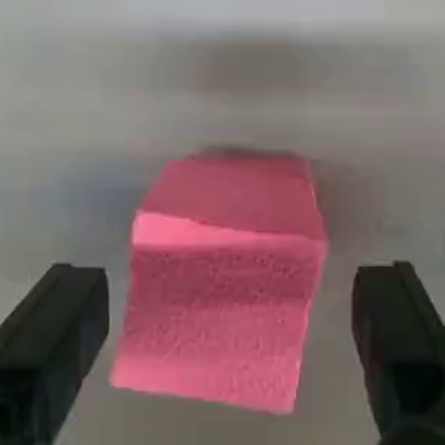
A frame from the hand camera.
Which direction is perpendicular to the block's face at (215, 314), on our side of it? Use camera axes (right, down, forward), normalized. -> x=-0.09, y=0.27, z=-0.96
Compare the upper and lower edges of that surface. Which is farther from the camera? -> lower
